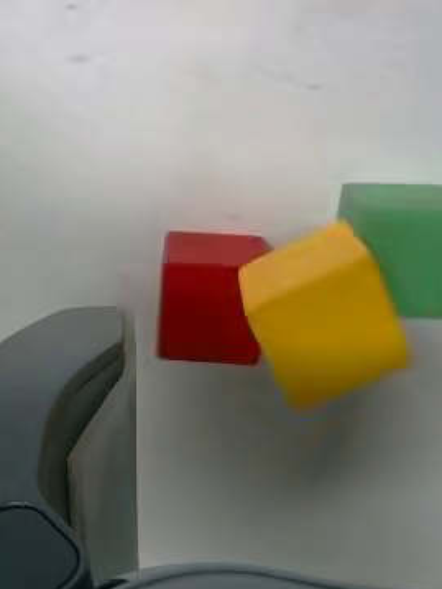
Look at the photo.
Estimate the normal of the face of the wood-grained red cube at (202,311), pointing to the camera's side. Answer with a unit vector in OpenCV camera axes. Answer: x=0.00, y=0.32, z=-0.95
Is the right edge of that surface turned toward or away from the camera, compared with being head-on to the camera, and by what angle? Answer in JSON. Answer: {"direction": "toward", "degrees": 2}
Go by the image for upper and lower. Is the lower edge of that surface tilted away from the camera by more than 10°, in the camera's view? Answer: Yes.
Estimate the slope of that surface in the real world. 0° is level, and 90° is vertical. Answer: 3°.
